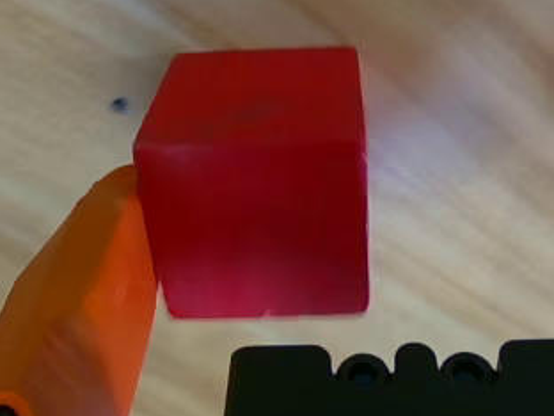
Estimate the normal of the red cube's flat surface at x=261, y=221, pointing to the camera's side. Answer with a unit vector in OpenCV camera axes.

x=-0.08, y=0.56, z=-0.83

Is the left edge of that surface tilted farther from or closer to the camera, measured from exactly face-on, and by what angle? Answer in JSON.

{"direction": "farther", "degrees": 7}

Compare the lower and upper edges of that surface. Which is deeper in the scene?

Lower.

